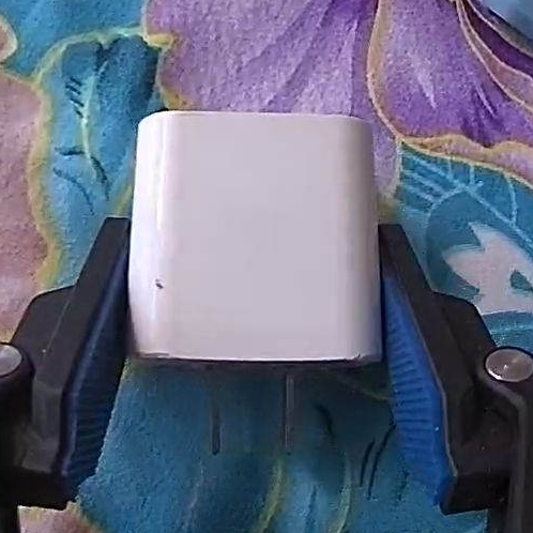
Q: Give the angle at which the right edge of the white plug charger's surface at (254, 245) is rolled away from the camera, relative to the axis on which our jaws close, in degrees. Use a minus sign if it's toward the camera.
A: 0
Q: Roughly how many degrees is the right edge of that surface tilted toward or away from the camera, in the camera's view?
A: Away by 1°.
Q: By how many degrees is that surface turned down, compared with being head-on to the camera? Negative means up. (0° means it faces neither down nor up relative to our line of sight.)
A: -14
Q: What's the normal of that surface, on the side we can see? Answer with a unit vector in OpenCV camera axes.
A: (0.04, -0.21, -0.98)
